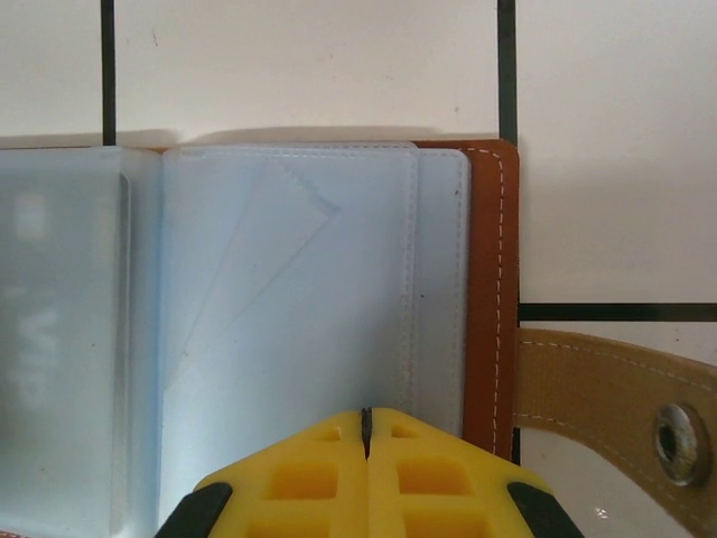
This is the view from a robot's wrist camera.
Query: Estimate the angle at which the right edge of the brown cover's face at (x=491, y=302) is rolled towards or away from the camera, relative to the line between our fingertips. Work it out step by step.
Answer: Normal (right, down, forward): x=0.12, y=-0.02, z=-0.99
Line between the fingertips: x=1.00, y=-0.02, z=-0.01
Result: 8° away
